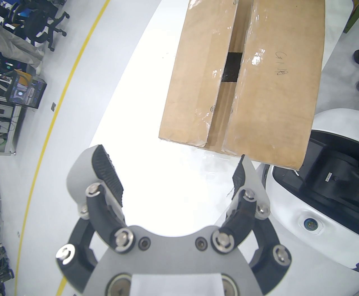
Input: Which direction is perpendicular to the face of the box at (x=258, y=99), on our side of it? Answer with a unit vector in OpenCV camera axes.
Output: x=-0.37, y=-0.06, z=-0.93
